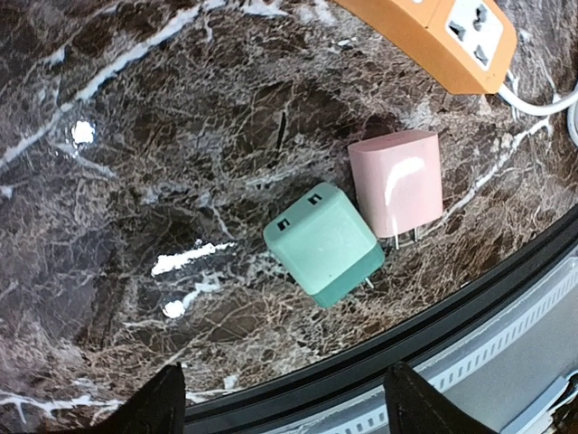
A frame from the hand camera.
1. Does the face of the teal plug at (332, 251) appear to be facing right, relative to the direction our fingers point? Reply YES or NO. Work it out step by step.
Normal (right, down, forward): x=0.20, y=0.25, z=-0.95
Fingers: x=-0.02, y=-0.40, z=0.92
Result: YES
